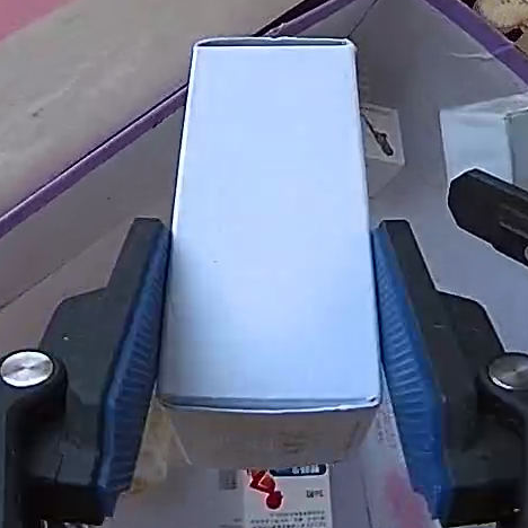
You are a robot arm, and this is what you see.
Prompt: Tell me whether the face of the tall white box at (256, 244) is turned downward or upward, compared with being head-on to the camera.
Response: upward

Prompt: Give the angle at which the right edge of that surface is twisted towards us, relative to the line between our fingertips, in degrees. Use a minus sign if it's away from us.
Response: -2

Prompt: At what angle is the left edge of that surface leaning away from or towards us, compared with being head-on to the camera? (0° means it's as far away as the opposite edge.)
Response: 3 degrees towards us

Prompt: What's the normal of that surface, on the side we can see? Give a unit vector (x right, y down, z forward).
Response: [0.05, -0.43, -0.90]

